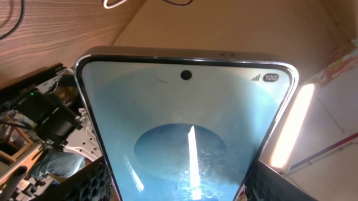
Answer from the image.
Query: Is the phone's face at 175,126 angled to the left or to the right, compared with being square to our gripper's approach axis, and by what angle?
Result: To the left by 1°.
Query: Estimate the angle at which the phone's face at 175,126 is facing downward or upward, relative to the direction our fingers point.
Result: Downward by 6°.
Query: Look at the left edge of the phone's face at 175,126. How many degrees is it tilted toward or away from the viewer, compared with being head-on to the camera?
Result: Away from the viewer by 3°.
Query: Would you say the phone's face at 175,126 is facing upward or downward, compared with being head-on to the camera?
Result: Downward.
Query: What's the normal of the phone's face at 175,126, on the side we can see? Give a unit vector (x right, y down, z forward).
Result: (-0.03, 0.54, -0.84)
